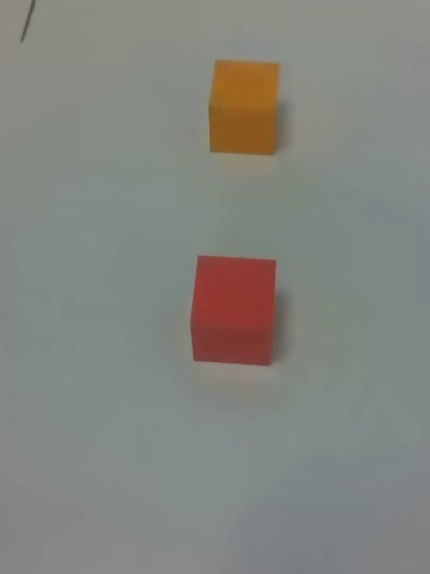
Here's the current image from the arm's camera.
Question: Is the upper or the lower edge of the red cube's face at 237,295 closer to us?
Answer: Lower.

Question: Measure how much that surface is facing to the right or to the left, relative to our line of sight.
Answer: Right by 1°.

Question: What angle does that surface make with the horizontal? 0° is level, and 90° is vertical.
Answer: 4°.

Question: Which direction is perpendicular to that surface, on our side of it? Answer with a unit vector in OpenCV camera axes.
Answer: x=-0.01, y=-0.51, z=-0.86

